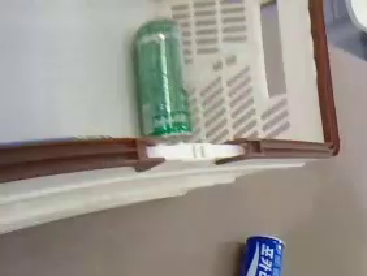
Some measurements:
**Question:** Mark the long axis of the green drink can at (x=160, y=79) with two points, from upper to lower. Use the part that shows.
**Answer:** (x=154, y=19) and (x=170, y=140)

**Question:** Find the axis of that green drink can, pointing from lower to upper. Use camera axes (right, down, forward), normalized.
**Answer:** [-0.21, -0.96, 0.18]

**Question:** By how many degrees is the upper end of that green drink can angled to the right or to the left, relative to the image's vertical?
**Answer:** to the left by 7°

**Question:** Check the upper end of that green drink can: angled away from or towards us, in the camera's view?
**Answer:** away from us

